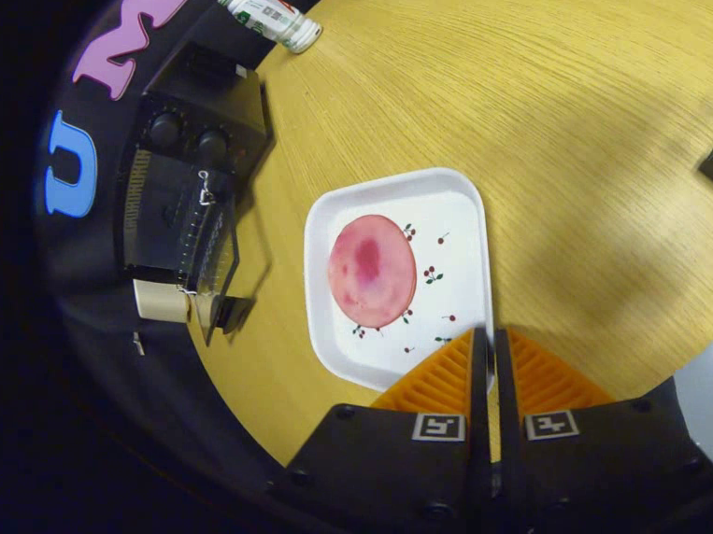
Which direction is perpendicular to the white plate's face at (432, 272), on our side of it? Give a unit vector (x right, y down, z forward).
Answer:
[-0.67, -0.01, -0.75]
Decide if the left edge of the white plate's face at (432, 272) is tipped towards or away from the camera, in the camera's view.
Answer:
away
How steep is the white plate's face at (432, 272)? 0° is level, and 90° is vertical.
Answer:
5 deg
